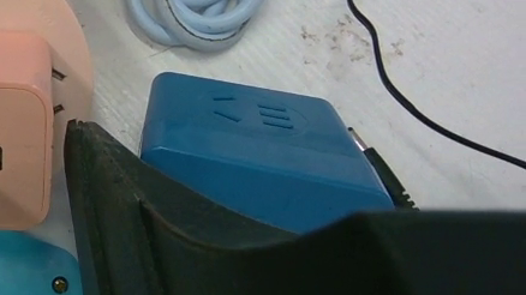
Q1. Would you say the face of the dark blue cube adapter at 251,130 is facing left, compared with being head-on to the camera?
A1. no

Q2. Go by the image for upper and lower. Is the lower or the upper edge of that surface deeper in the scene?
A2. the upper edge

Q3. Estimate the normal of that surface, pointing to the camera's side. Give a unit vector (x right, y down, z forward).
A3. [0.20, -0.86, -0.46]

